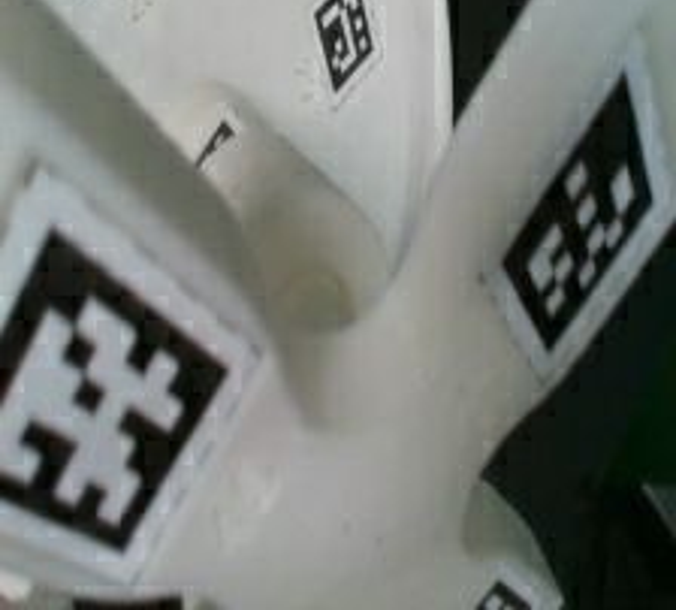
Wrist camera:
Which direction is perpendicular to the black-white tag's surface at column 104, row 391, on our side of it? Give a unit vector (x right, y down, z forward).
(0.34, 0.63, -0.70)

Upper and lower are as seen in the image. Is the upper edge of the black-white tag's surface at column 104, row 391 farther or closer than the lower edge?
Closer

